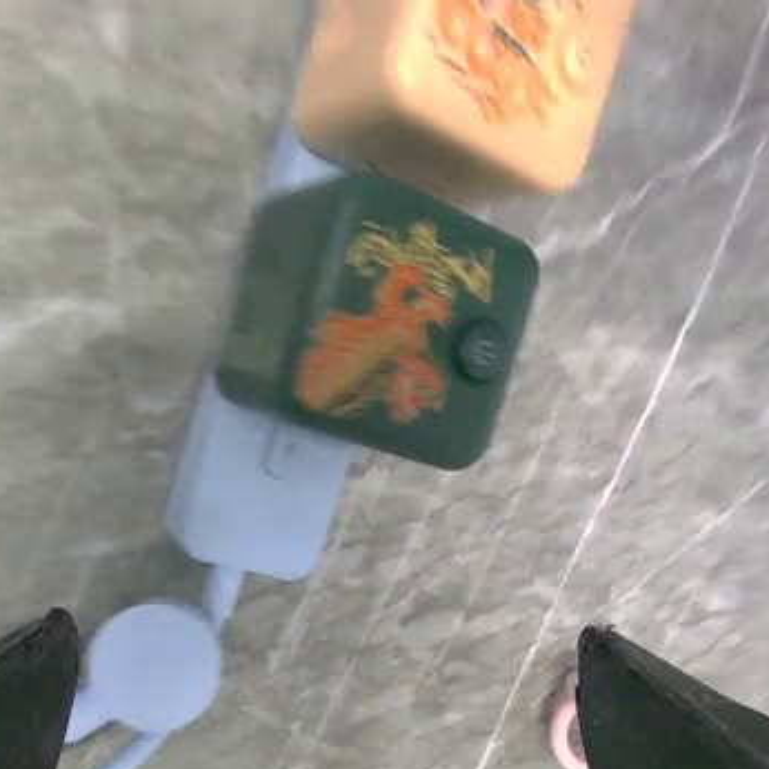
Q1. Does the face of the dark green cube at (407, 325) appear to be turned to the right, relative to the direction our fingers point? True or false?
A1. true

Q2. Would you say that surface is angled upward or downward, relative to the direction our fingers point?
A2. up

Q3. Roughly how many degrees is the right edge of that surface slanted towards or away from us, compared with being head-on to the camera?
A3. away by 29°

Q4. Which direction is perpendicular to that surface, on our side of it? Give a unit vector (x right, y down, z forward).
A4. [0.46, 0.08, -0.88]

